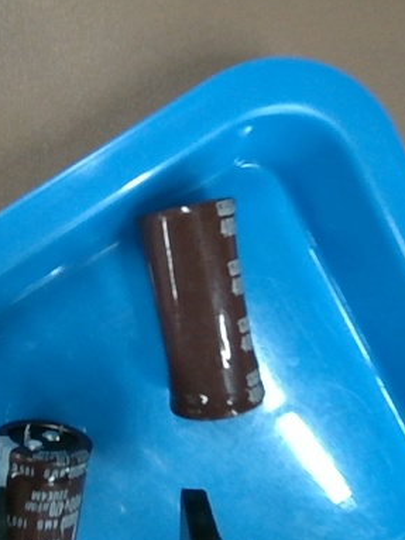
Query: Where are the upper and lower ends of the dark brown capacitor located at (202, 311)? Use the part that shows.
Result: (181, 205) and (223, 417)
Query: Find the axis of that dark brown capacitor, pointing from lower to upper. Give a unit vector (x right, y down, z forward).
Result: (-0.19, -0.97, -0.14)
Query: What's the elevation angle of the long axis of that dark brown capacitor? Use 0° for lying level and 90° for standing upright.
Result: 1 degree
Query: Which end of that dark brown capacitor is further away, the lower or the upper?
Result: the lower end
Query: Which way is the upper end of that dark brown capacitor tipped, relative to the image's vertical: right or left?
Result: left
